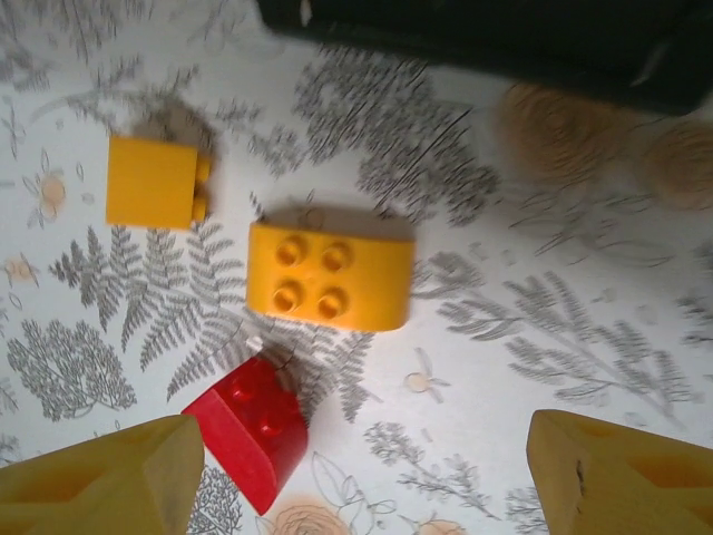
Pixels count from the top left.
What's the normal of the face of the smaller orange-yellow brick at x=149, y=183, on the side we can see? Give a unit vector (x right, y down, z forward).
x=0.46, y=0.25, z=-0.85
